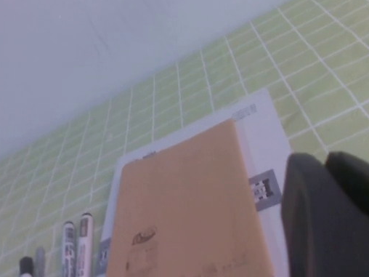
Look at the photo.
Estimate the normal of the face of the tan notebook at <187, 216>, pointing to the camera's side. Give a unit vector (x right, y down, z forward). x=-0.47, y=-0.73, z=-0.49
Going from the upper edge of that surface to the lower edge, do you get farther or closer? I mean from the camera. Closer.
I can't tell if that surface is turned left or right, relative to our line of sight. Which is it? Left.
